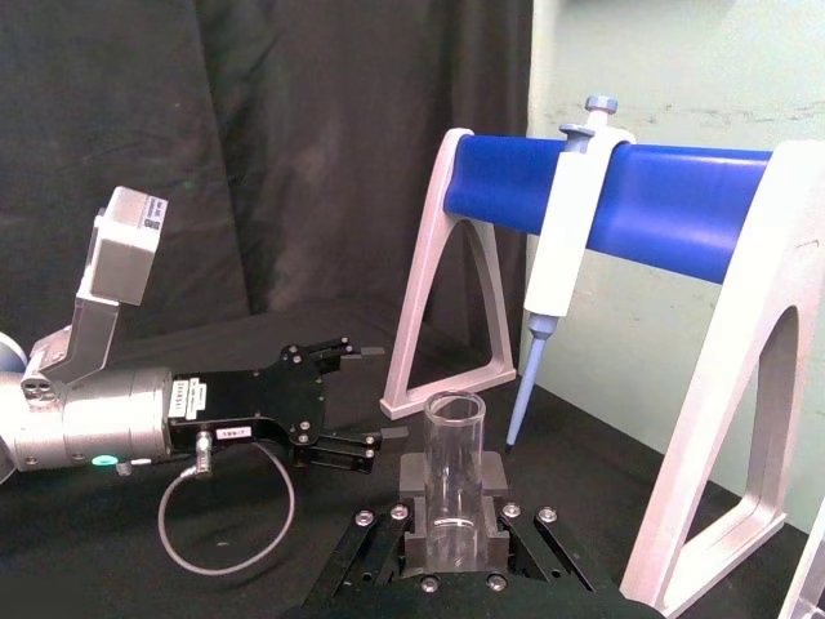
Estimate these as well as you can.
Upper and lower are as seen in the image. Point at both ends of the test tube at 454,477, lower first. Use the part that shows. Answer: 459,571 and 450,392
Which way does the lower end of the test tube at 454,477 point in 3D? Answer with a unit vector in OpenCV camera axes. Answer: (0.06, 0.99, 0.09)
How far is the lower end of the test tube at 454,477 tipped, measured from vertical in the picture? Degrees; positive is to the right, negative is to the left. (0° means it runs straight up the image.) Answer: 3
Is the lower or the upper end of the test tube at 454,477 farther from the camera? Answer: The lower end
